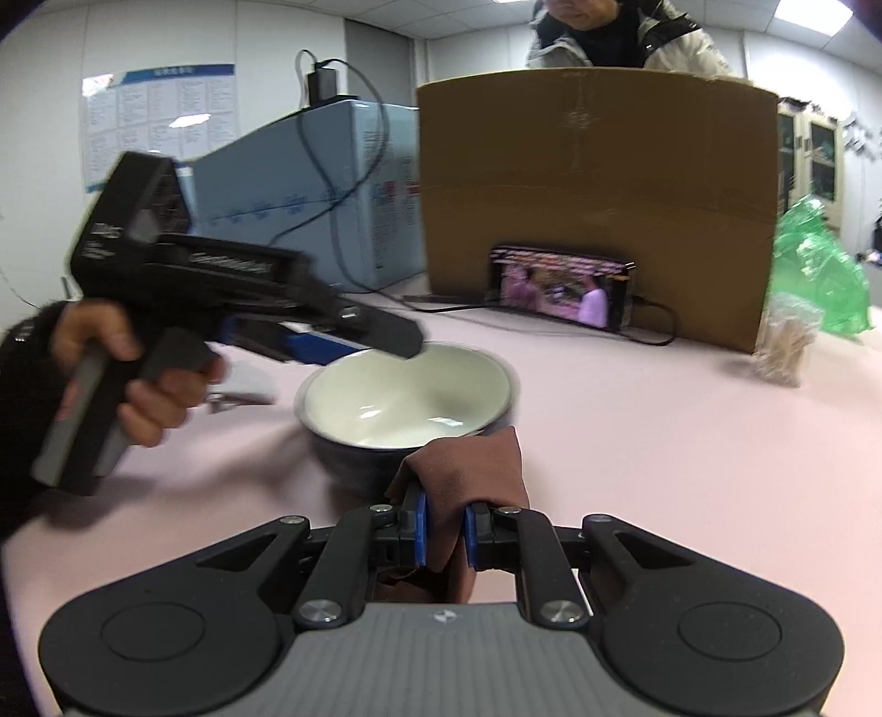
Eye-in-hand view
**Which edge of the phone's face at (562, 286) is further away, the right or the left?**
The left edge.

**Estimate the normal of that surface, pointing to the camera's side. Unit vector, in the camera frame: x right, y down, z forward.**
x=-0.57, y=0.20, z=-0.80

